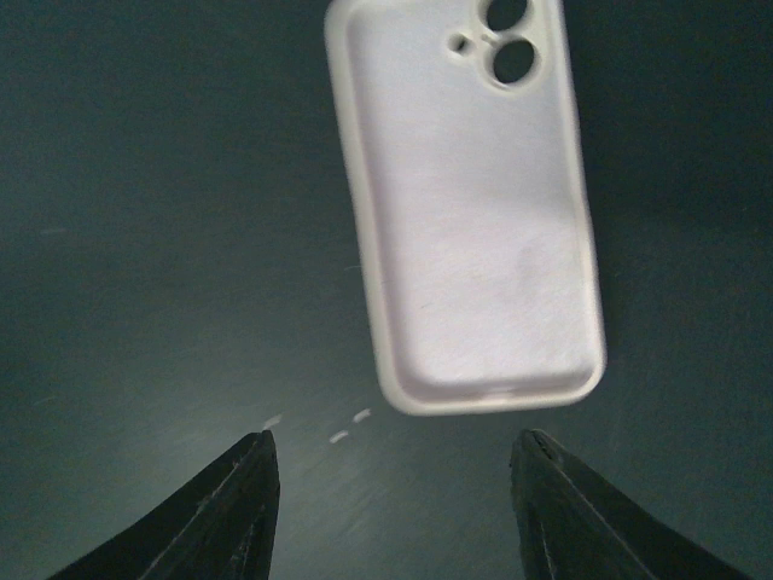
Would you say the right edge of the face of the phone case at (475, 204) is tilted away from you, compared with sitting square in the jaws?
No.
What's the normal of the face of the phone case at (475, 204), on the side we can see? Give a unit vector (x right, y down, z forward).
(-0.23, 0.10, -0.97)
